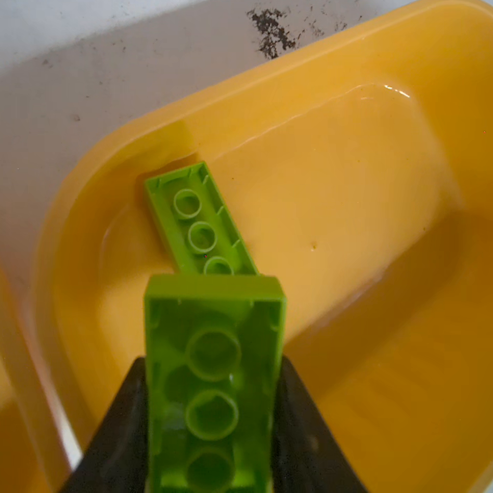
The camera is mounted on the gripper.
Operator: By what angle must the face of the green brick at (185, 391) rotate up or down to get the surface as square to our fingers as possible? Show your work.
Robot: Normal (right, down, forward): (0.13, 0.26, -0.96)
Fingers: (-0.10, -0.61, 0.79)
Result: Turn it 22° down
